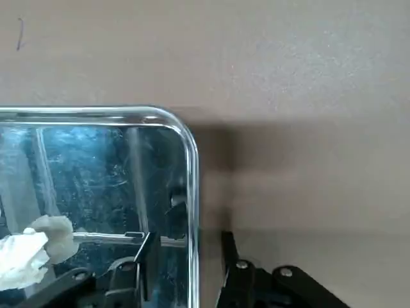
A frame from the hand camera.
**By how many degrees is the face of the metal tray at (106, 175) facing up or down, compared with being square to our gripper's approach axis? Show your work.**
Normal (right, down, forward): (-0.19, 0.23, -0.96)
Fingers: (0.01, -0.11, 0.99)
Result: 7 deg down

